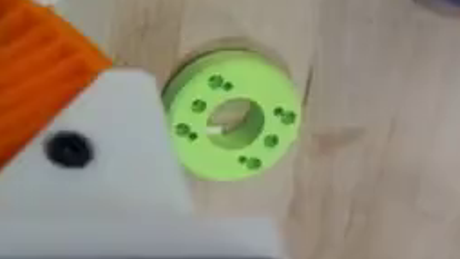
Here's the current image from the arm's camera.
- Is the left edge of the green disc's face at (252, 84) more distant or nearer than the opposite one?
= Nearer.
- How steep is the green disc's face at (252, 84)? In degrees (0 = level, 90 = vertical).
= 1 degree.
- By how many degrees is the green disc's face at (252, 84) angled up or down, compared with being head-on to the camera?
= 28 degrees down.
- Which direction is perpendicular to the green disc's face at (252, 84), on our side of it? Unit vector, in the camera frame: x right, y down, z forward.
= [0.38, 0.48, -0.79]
